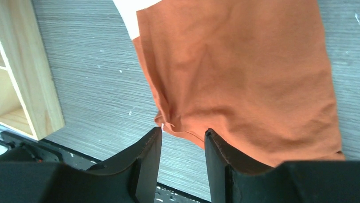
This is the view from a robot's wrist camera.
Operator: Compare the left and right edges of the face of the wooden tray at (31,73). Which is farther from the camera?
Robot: Right.
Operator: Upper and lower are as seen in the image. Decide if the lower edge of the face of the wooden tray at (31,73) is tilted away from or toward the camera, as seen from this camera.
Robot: Away.
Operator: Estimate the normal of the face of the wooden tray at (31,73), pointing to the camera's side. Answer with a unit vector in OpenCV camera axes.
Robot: [0.92, 0.23, -0.33]
